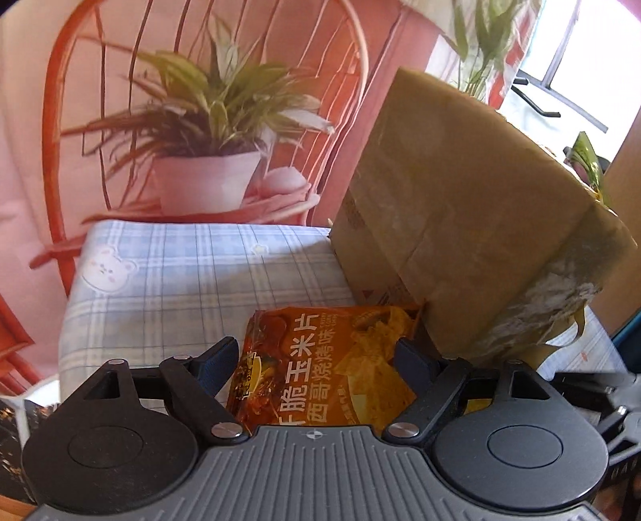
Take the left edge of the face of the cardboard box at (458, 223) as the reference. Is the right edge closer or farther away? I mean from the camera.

closer

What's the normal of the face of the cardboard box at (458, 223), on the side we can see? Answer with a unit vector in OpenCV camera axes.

x=-0.91, y=-0.01, z=-0.41

